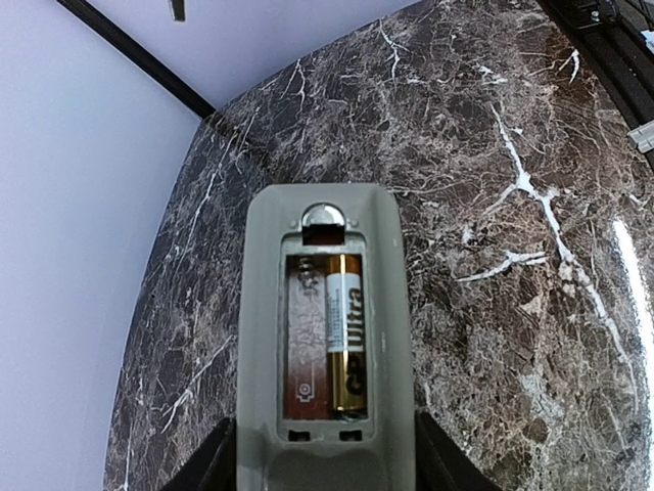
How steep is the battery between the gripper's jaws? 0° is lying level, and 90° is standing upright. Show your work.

Ends: upper (343, 255); lower (348, 413)
Axis, lower to upper (right, down, forward): x=-0.02, y=-0.93, z=0.37
Up: x=-0.55, y=-0.43, z=-0.71
Result: 9 degrees

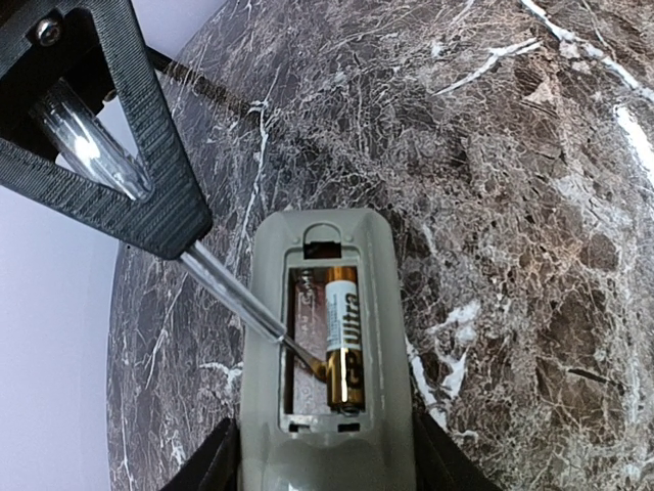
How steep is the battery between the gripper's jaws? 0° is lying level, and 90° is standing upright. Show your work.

Ends: upper (341, 266); lower (345, 415)
Axis, lower to upper (right, down, forward): x=-0.01, y=-0.80, z=0.60
Up: x=-0.63, y=-0.25, z=-0.73
Result: 13 degrees

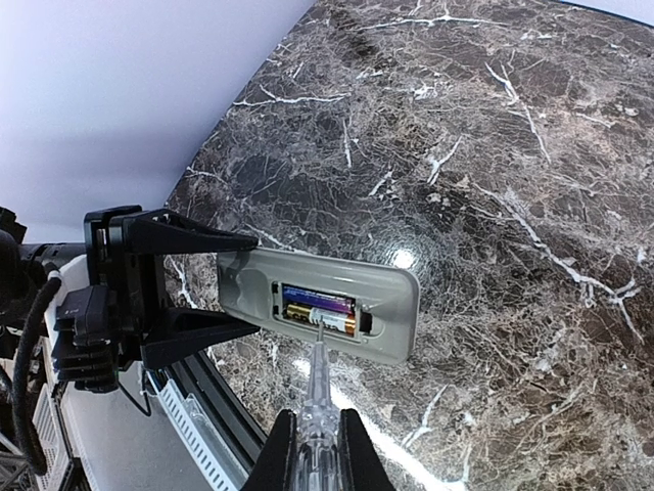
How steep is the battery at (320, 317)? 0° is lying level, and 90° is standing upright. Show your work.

Ends: right (355, 324); left (285, 309)
Axis, left to right (right, down, forward): x=0.86, y=0.08, z=-0.50
Up: x=-0.50, y=-0.34, z=-0.80
Result: 3 degrees

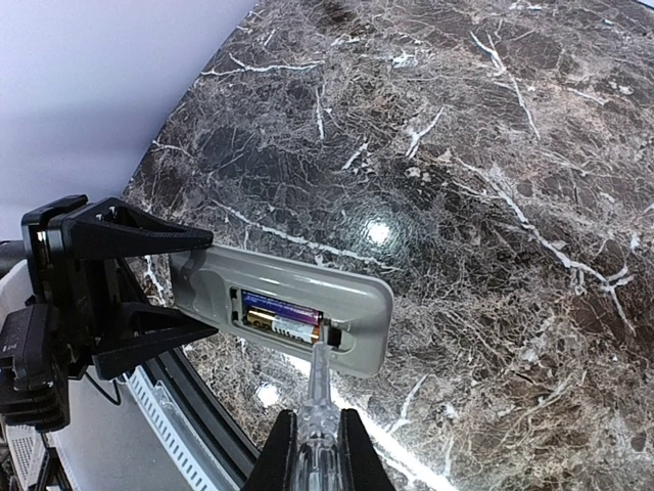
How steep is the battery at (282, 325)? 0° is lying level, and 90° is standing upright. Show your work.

Ends: right (319, 337); left (246, 313)
Axis, left to right (right, down, forward): x=0.91, y=0.19, z=-0.37
Up: x=-0.44, y=-0.27, z=-0.86
Result: 8 degrees

